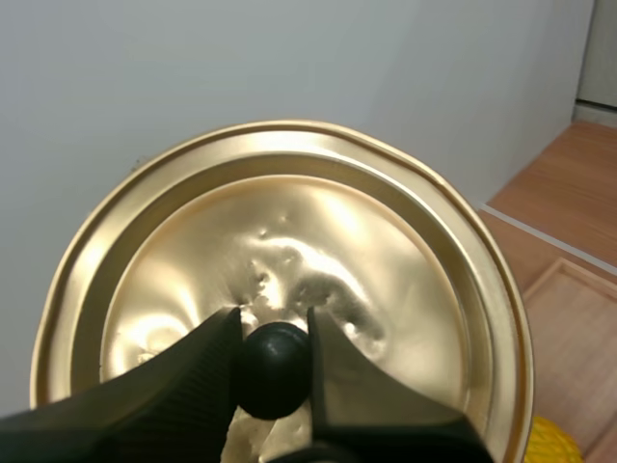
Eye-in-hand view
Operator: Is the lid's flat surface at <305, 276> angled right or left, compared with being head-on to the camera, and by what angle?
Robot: 5 degrees left.
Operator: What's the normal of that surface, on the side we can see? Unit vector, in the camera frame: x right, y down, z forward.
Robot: [-0.08, -0.11, -0.99]
